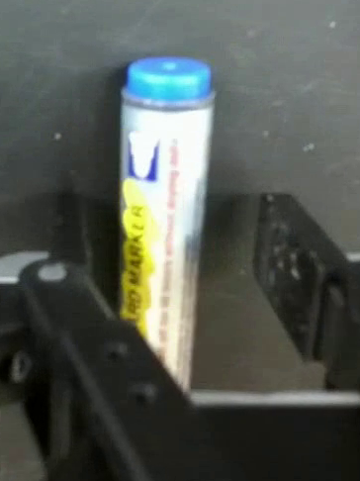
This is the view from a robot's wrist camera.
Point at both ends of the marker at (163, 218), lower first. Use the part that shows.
(159, 385) and (168, 57)
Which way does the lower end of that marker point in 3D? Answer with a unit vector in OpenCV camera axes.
(-0.04, 0.88, 0.48)
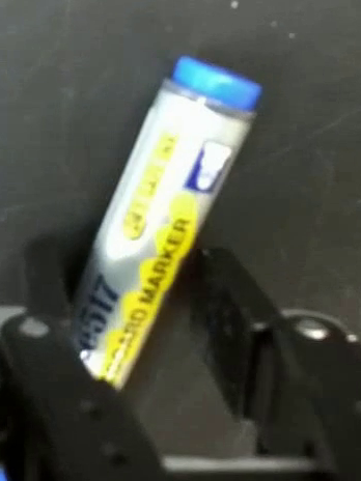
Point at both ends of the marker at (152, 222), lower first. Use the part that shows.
(85, 372) and (220, 68)
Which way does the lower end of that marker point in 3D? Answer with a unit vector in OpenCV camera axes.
(-0.40, 0.89, 0.21)
